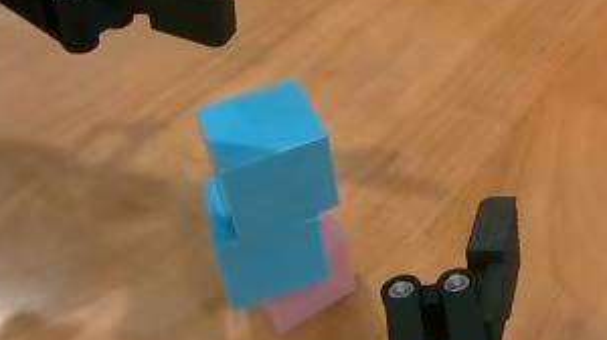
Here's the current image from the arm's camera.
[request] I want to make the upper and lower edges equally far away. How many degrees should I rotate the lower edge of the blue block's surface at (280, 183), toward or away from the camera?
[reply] Turn it 41 deg toward the camera.
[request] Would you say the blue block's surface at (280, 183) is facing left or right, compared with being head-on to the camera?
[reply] Right.
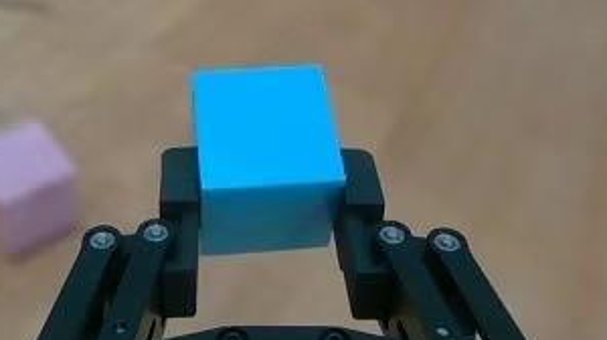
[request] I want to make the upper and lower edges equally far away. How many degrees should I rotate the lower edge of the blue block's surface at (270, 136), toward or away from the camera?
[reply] Turn it 34 deg away from the camera.
